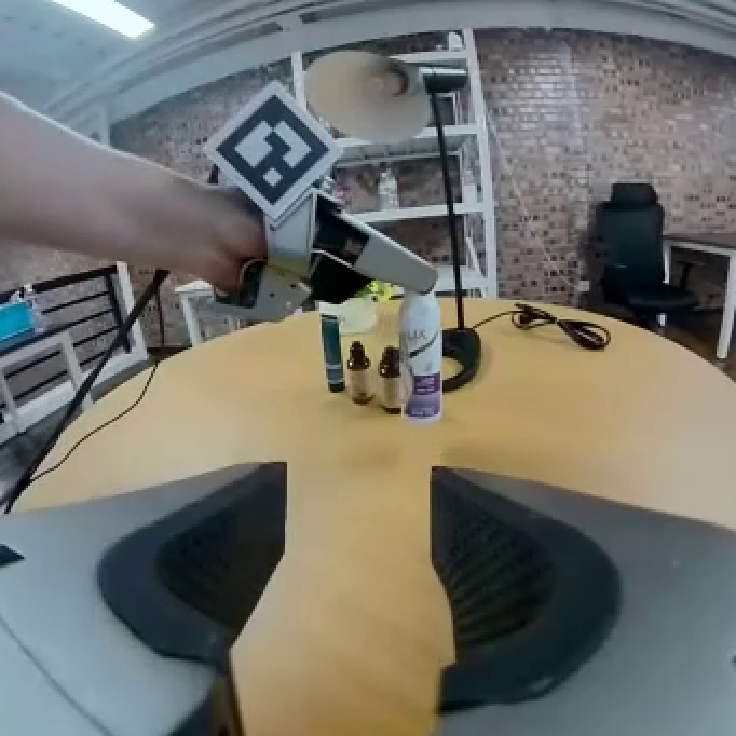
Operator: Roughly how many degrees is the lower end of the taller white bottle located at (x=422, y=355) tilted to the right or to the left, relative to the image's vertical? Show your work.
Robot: Ends: lower (x=425, y=421); upper (x=418, y=291)
Result: to the right by 3 degrees
